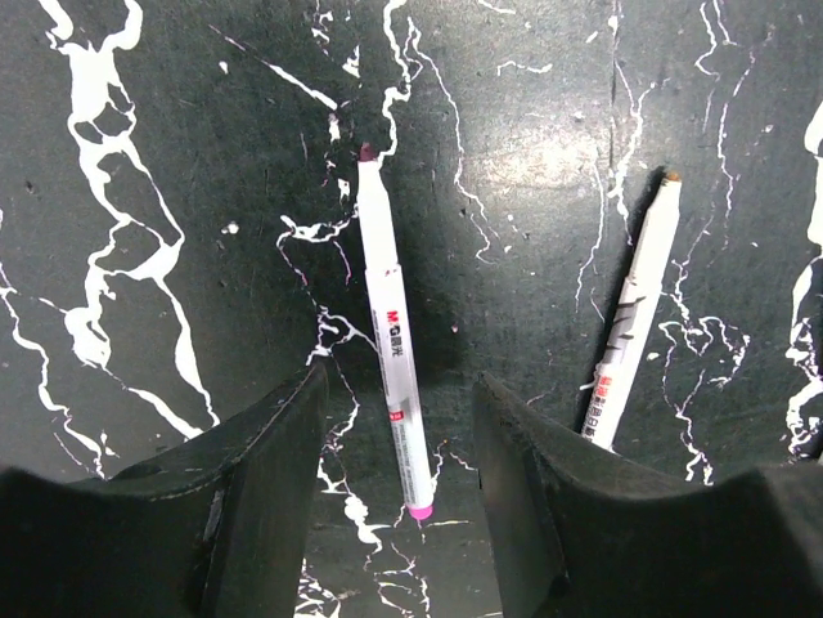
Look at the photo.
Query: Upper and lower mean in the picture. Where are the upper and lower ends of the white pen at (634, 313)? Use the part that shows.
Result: (676, 173) and (594, 444)
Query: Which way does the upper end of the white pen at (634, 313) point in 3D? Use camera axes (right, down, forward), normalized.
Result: [0.07, -0.89, -0.45]
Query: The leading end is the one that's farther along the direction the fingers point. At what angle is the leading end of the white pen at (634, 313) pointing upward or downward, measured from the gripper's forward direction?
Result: 67 degrees up
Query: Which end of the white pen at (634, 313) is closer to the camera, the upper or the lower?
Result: upper
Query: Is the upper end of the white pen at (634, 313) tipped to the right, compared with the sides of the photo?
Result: yes
